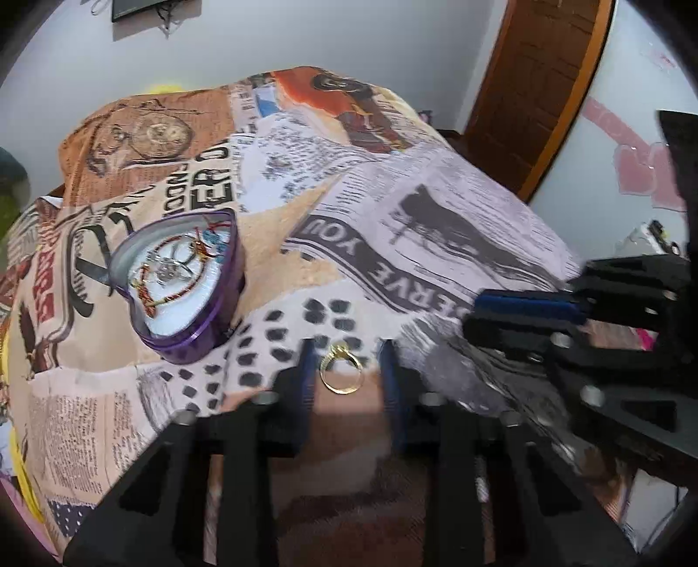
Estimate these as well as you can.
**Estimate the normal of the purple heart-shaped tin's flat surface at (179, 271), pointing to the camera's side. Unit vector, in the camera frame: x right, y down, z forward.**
(0.11, -0.55, -0.83)

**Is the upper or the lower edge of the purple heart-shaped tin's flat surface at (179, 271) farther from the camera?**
The upper edge

